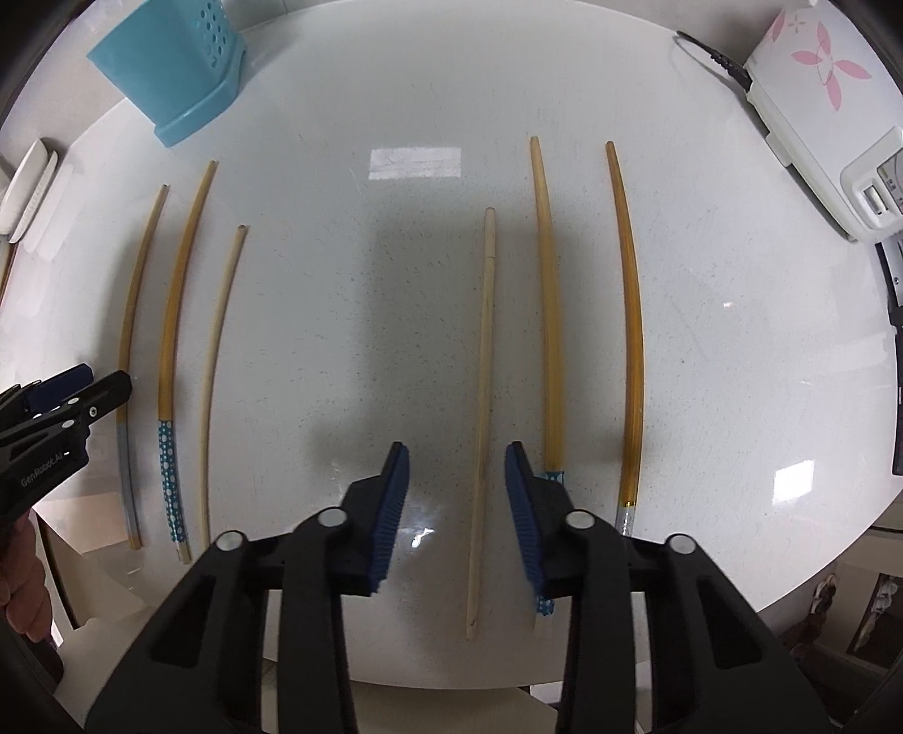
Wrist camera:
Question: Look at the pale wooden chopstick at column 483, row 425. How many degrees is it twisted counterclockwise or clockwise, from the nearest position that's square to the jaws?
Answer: clockwise by 3°

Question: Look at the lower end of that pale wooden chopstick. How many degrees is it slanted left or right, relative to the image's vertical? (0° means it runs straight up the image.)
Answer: left by 3°

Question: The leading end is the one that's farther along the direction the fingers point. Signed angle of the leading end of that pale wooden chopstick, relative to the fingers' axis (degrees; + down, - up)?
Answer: -67

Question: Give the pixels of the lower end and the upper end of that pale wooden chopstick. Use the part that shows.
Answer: column 469, row 640 and column 490, row 207

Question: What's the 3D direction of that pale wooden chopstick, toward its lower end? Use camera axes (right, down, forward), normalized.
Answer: x=-0.05, y=0.99, z=-0.14

